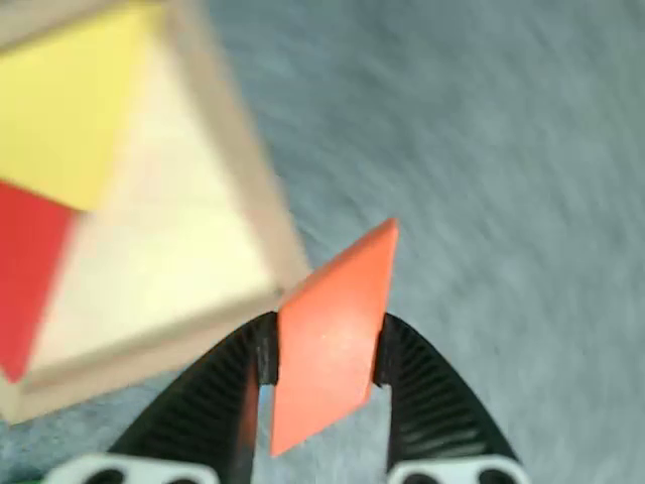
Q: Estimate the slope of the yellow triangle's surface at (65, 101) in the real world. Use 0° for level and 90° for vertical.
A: 1°
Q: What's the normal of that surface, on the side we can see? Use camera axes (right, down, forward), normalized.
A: x=0.11, y=0.26, z=-0.96
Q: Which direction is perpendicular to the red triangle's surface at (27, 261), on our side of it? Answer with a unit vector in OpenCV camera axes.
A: x=0.10, y=0.27, z=-0.96
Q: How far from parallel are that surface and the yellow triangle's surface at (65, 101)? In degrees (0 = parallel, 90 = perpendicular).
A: 1°
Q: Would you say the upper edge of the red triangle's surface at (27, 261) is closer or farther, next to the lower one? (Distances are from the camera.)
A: closer
